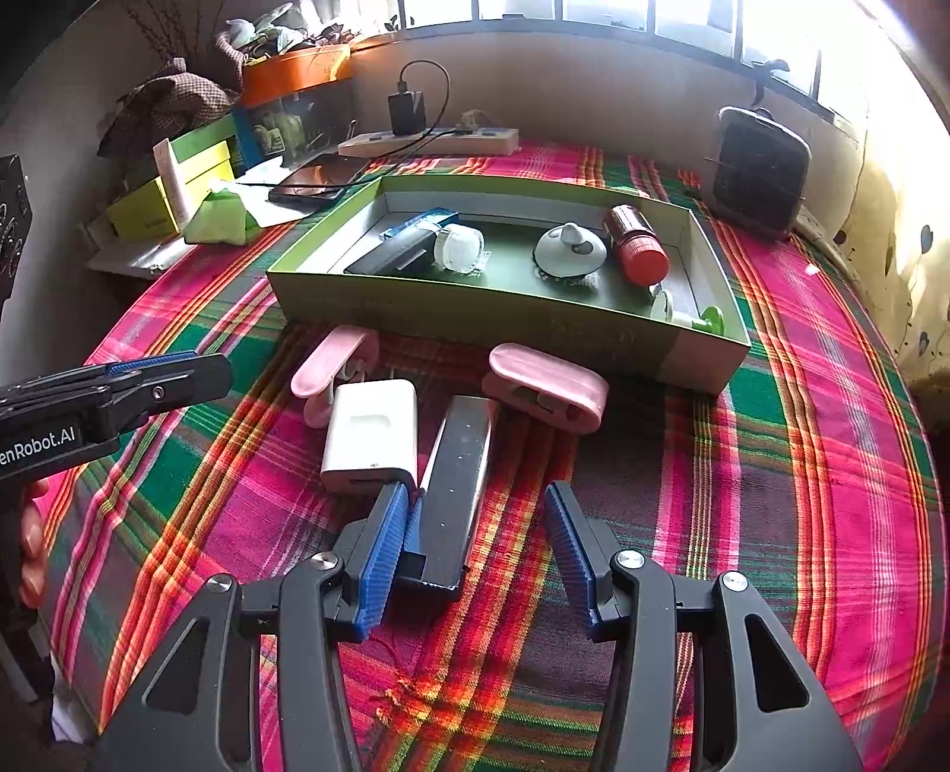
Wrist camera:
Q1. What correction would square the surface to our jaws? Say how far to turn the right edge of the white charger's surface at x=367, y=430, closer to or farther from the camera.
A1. turn it farther from the camera by 1°

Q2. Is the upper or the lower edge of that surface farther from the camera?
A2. the upper edge

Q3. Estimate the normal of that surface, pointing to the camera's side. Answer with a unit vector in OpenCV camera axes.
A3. x=-0.01, y=-0.66, z=-0.75

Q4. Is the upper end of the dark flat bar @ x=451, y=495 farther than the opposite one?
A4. yes

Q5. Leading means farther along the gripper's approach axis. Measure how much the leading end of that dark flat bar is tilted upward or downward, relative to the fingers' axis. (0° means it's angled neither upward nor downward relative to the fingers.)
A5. upward by 35°

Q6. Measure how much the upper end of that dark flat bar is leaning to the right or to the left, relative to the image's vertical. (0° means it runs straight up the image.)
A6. to the right by 12°

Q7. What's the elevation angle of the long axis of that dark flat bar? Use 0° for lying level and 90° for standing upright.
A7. 3°

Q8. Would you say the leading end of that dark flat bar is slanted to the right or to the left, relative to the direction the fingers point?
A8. to the right

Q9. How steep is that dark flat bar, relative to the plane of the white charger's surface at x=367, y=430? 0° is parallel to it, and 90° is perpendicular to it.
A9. 1°

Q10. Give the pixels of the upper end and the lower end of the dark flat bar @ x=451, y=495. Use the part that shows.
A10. x=472, y=394 and x=430, y=594

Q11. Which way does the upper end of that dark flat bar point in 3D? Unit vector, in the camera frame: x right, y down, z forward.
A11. x=0.15, y=-0.74, z=0.66

